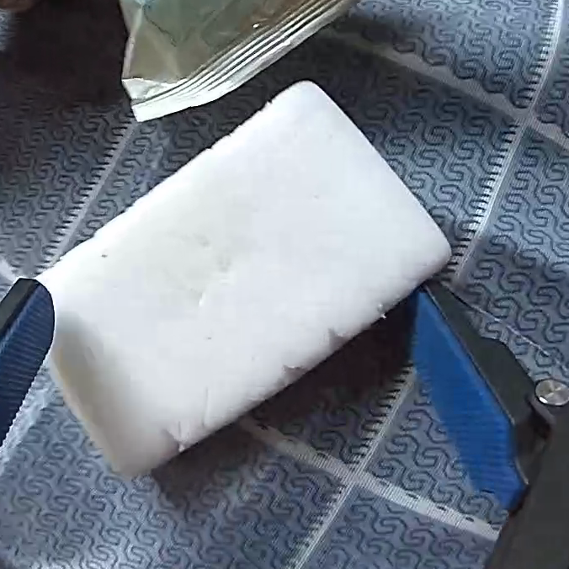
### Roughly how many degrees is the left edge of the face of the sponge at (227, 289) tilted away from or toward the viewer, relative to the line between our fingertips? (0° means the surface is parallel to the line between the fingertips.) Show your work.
Normal (right, down, forward): x=-0.06, y=0.01, z=-1.00
Line between the fingertips: x=0.99, y=-0.01, z=0.13
Result: away by 11 degrees

